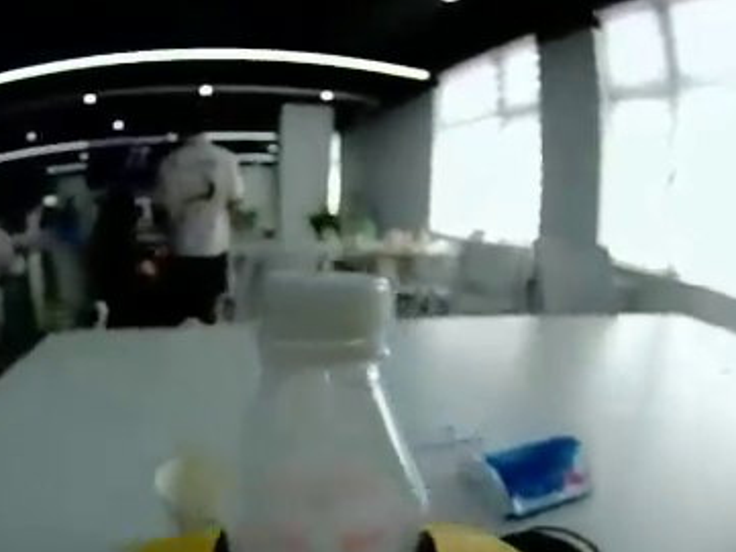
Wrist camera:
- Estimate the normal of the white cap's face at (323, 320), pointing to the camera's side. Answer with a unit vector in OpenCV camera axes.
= x=0.07, y=-0.04, z=-1.00
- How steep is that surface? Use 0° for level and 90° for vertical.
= 80°
